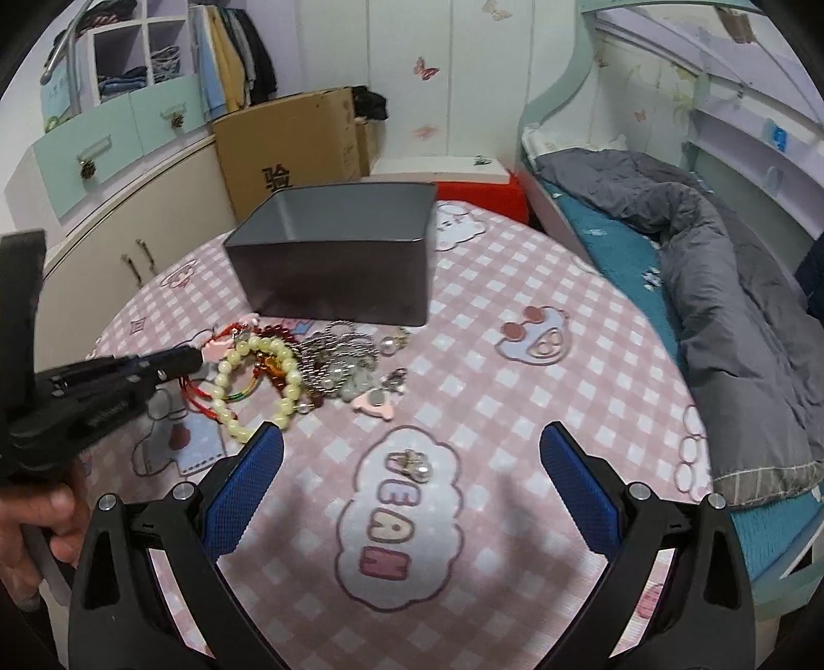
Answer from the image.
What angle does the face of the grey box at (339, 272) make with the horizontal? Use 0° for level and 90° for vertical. 90°
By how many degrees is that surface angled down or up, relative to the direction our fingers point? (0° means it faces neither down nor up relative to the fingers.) Down by 33°
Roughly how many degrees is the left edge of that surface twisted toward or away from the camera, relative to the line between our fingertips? Away by 8°
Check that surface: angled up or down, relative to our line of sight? Down
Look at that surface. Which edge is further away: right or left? Left
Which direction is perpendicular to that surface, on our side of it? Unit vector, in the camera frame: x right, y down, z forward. [-0.13, 0.73, -0.67]
